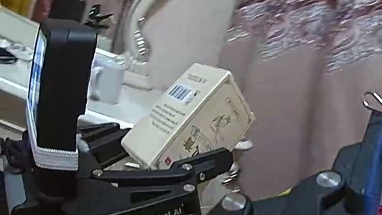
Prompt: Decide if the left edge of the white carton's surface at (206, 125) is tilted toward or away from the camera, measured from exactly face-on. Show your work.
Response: Normal (right, down, forward): x=0.55, y=0.16, z=-0.82
Result: toward the camera

